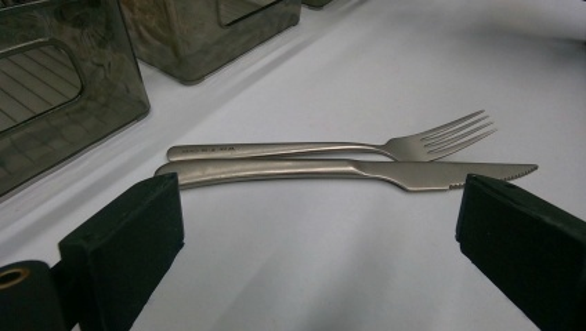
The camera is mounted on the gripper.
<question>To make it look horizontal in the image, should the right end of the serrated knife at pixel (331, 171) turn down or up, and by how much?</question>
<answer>turn it 1 degree up</answer>
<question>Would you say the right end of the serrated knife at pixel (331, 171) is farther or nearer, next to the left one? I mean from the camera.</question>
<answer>farther</answer>
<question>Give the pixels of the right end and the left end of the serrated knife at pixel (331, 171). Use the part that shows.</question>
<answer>(536, 175) and (155, 167)</answer>
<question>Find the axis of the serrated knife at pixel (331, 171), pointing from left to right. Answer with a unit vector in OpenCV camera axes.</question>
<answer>x=1.00, y=0.02, z=0.09</answer>
